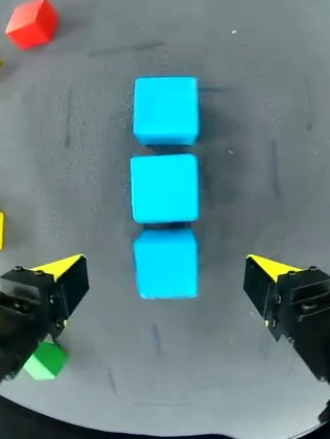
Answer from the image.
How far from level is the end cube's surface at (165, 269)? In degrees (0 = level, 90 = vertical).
0 degrees
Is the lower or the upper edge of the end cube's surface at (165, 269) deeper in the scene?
lower
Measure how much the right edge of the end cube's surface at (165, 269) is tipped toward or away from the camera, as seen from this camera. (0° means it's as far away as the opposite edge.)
3 degrees toward
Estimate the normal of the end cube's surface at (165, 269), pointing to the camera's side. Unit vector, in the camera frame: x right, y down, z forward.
(-0.05, 0.17, -0.98)
